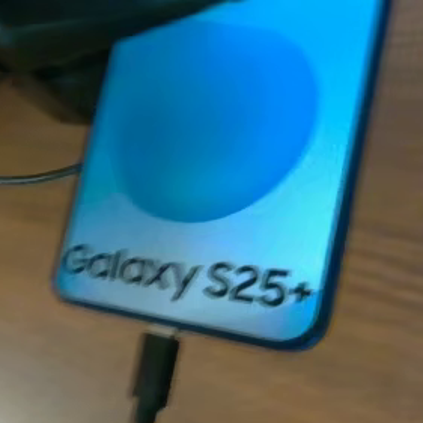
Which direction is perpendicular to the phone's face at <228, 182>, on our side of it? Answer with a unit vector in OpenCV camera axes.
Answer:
(-0.32, -0.34, -0.89)
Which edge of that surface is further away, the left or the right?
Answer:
the left edge
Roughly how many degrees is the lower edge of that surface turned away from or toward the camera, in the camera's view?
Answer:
24 deg toward the camera
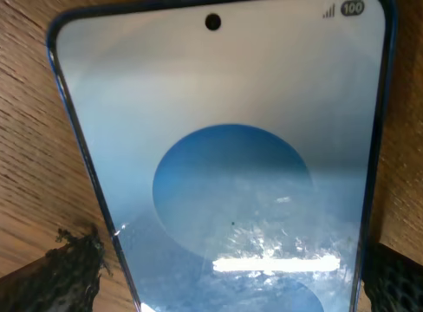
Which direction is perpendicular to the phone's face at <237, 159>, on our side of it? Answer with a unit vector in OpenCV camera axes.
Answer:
(-0.11, 0.41, -0.91)
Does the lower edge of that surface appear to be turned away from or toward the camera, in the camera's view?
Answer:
away from the camera
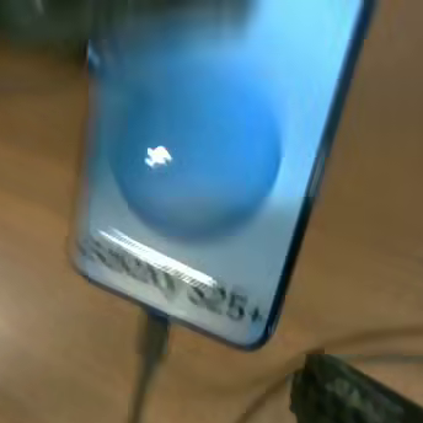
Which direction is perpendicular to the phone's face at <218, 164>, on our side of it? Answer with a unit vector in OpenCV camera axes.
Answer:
(-0.35, 0.13, -0.93)
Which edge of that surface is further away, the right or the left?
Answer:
the left edge
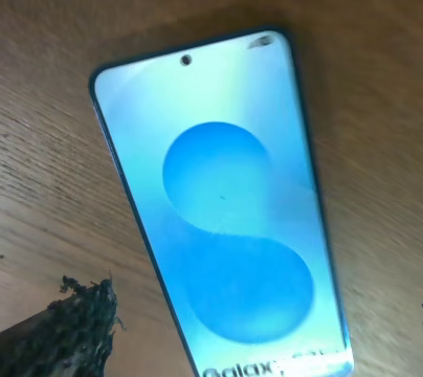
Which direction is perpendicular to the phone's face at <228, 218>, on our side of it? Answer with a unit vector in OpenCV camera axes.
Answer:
(-0.18, 0.28, -0.94)
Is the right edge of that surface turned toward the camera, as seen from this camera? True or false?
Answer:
true
